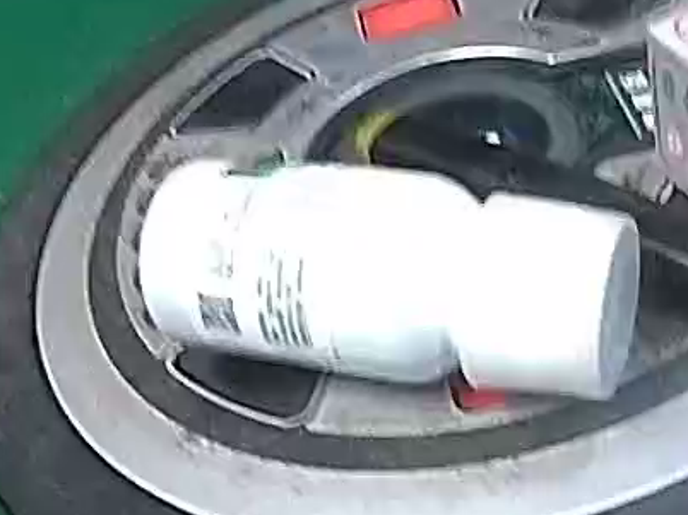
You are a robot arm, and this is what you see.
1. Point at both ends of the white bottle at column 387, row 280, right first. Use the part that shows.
column 639, row 318 and column 135, row 249
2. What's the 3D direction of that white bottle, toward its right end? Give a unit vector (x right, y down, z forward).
x=0.91, y=0.12, z=-0.40
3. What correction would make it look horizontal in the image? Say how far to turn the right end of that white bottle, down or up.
Turn it 8 degrees up
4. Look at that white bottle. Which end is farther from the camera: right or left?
Left
